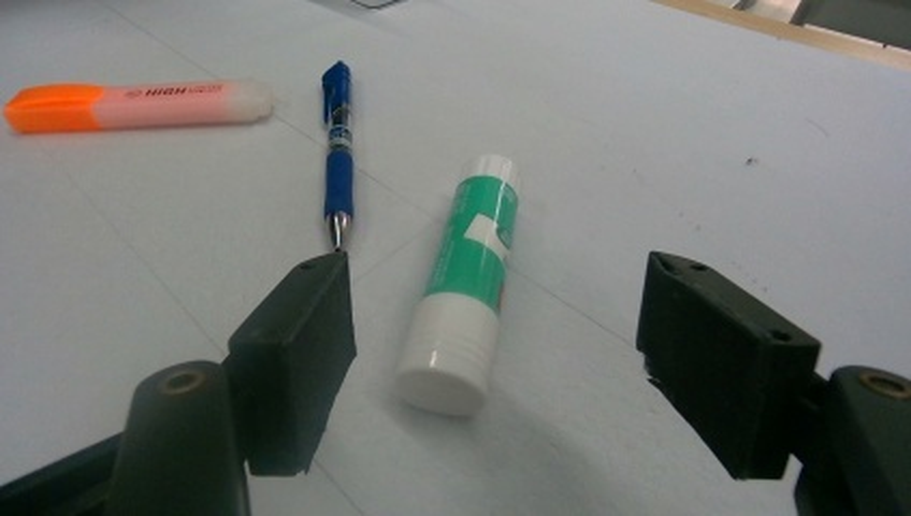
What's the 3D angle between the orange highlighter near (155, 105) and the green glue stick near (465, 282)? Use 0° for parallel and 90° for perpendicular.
73 deg.

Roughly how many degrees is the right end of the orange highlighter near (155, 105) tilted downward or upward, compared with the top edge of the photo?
2 deg up.

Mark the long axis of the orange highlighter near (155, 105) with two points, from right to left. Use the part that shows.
(272, 100) and (2, 110)

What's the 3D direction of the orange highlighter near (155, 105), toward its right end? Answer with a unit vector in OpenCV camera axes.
[0.99, -0.07, 0.09]

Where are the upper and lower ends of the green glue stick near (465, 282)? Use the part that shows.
(495, 155) and (435, 411)

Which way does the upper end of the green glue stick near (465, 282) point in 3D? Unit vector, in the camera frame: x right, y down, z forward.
[0.19, -0.73, 0.66]

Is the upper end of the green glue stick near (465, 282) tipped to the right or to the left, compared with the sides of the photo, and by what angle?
13 deg right.

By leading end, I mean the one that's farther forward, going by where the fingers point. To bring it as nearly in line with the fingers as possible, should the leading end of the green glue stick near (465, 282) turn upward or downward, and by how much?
Turn it 31 deg down.

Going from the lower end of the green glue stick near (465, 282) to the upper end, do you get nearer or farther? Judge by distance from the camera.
Farther.

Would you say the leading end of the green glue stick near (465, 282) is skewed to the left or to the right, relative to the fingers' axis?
Right.

